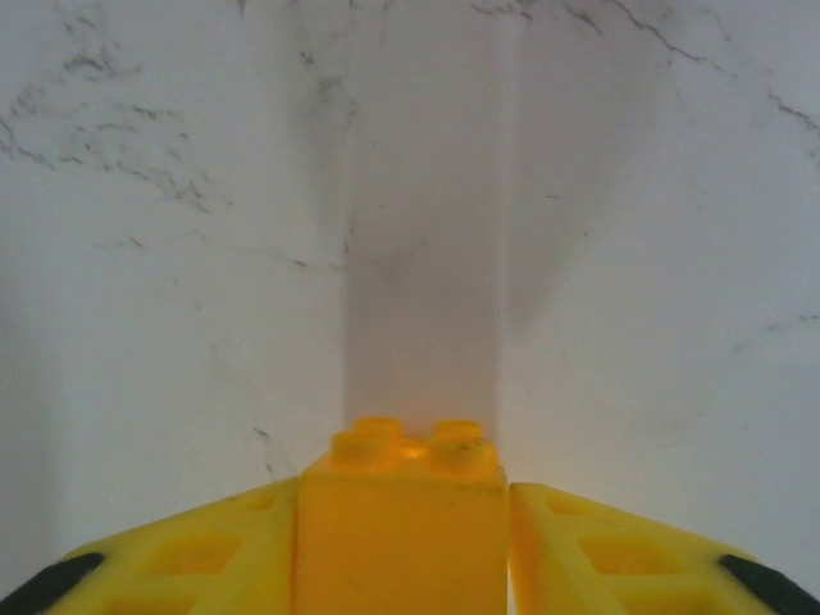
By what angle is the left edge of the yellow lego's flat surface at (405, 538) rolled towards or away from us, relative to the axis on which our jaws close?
away by 1 degree
